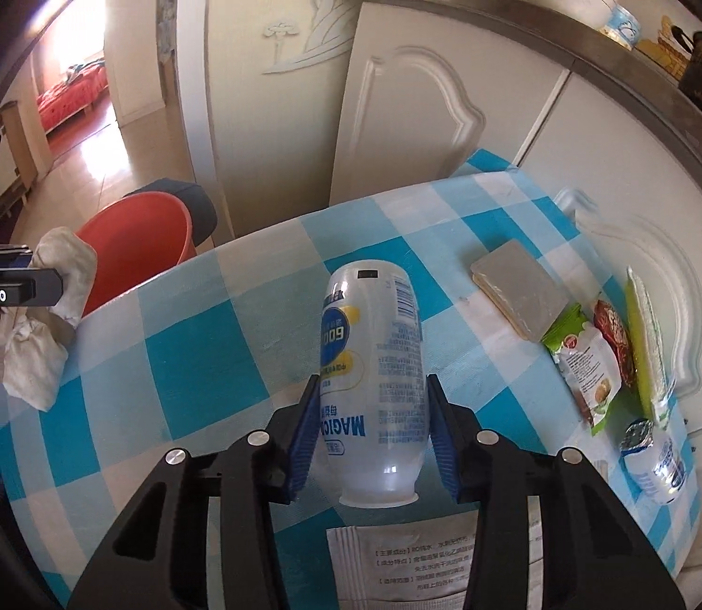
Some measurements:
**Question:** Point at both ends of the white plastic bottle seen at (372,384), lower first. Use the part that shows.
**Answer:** (376,508) and (368,259)

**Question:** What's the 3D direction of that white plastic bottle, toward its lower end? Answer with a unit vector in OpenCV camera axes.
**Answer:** (0.00, 0.91, -0.41)

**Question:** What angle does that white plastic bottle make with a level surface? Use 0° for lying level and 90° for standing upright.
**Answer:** 5 deg

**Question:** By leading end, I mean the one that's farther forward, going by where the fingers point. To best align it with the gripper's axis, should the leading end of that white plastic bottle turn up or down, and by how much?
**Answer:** Turn it 52 deg down

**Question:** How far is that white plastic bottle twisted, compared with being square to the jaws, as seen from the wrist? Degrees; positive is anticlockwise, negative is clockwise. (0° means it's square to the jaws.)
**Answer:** 3

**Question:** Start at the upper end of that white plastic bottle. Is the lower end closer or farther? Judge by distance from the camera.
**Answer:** Closer

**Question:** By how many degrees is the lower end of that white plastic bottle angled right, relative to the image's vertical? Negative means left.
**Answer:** 2

